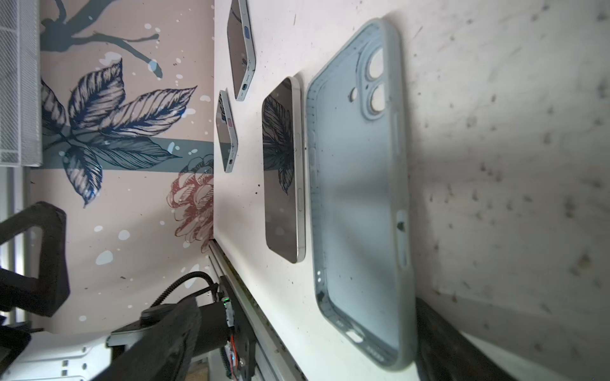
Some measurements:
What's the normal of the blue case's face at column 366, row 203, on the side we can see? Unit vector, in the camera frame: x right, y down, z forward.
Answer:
x=-0.87, y=0.01, z=-0.50
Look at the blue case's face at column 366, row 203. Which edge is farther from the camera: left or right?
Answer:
Left
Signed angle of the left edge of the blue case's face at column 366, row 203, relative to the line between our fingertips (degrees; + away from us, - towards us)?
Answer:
61
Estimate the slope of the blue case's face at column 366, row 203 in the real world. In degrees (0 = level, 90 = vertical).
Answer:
2°
